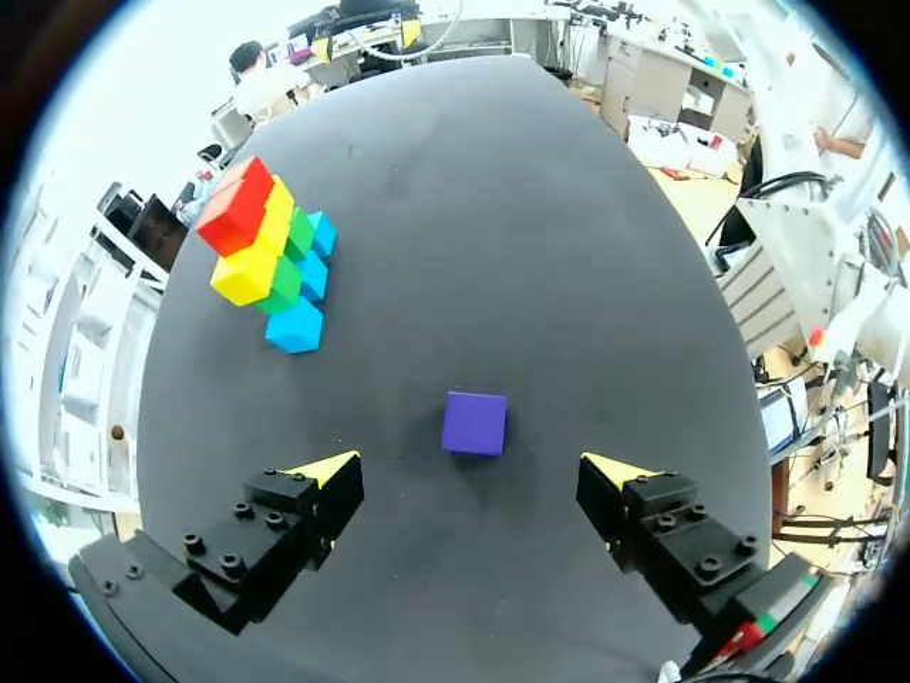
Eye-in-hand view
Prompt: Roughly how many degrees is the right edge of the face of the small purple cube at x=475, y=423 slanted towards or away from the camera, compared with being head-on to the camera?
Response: 4° towards

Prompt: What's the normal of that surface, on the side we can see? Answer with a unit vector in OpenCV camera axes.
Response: [-0.13, -0.40, -0.91]

